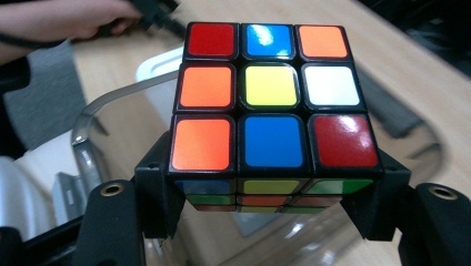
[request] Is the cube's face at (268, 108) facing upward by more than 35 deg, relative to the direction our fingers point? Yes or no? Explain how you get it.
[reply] Normal (right, down, forward): x=0.00, y=-0.42, z=-0.91
Fingers: x=-0.01, y=-0.31, z=0.95
Result: yes
